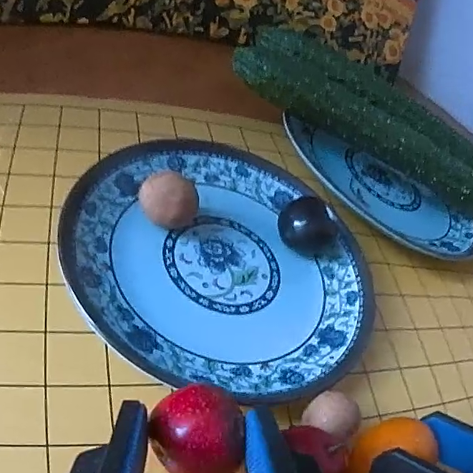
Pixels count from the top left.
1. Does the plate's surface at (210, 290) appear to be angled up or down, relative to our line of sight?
up
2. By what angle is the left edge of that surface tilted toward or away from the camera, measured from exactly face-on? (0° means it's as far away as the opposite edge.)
21 degrees toward
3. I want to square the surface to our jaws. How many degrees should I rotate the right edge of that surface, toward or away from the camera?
turn it 15 degrees toward the camera
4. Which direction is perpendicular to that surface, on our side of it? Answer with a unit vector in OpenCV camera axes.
[0.34, -0.65, -0.67]
